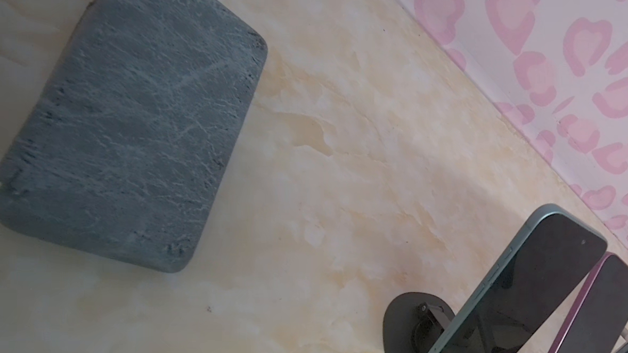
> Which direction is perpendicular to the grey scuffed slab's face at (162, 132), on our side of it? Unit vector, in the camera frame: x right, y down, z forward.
[0.45, -0.43, -0.78]
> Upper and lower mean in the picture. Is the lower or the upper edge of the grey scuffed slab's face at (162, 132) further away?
upper
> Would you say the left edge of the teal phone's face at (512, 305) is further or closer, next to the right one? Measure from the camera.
closer
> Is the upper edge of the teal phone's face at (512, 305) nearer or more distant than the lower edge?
nearer
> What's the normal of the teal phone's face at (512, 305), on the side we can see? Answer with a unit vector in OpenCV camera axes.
[0.08, 0.49, -0.87]
